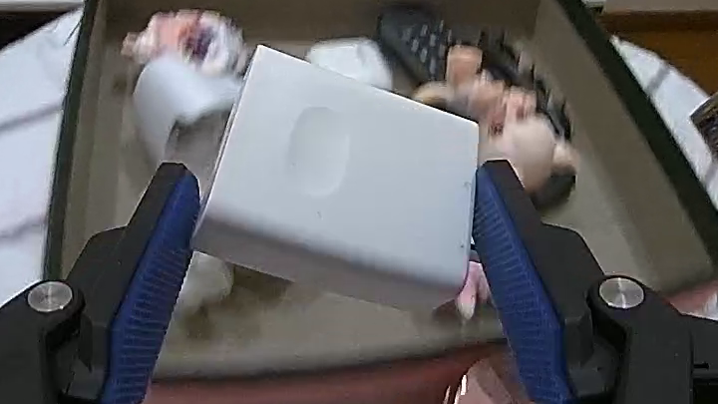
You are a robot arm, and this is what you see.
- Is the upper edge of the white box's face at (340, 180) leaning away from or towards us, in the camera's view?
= away
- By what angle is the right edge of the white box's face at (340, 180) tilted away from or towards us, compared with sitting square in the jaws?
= away by 16°
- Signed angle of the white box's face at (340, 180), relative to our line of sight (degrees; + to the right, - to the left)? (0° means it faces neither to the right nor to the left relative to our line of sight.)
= 19
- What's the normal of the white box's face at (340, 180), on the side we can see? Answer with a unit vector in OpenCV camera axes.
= [0.33, -0.29, -0.90]
